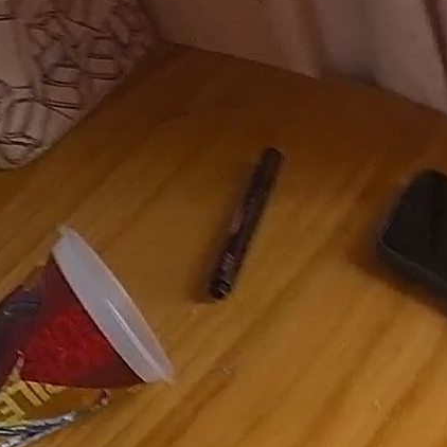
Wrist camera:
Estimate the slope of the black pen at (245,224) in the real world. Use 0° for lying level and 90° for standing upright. 1°
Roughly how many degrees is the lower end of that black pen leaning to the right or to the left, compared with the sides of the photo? 21° to the left
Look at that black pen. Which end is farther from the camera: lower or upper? The upper end
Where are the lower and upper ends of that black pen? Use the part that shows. (214,299) and (273,148)
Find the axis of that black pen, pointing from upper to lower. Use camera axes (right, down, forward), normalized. [-0.33, 0.70, -0.63]
